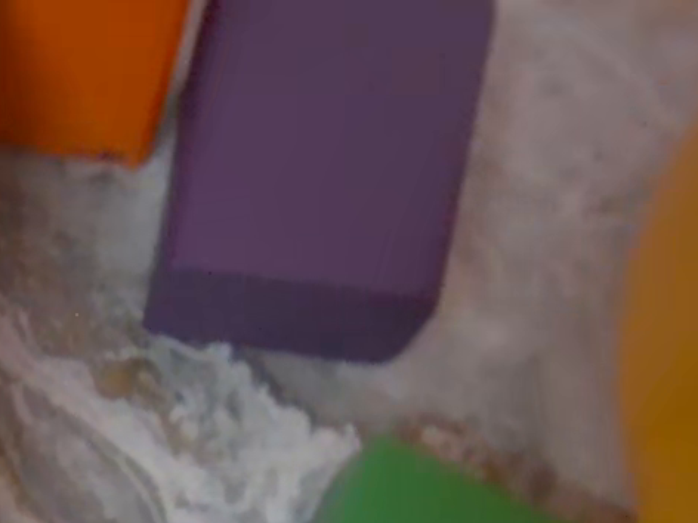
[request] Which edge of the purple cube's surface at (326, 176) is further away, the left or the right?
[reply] the right edge
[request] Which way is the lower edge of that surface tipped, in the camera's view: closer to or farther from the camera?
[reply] closer
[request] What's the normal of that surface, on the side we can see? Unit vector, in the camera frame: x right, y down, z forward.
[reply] (0.29, -0.40, -0.87)
